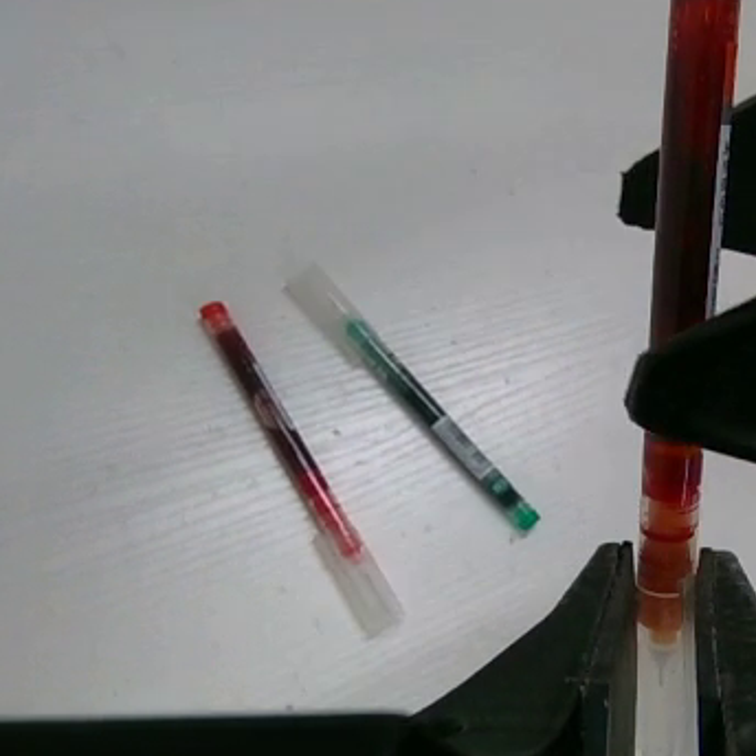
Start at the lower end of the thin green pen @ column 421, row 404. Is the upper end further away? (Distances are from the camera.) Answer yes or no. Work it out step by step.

Ends: upper column 297, row 274; lower column 534, row 524
Axis, lower to upper (right, down, forward): (-0.65, -0.72, 0.26)
Result: yes

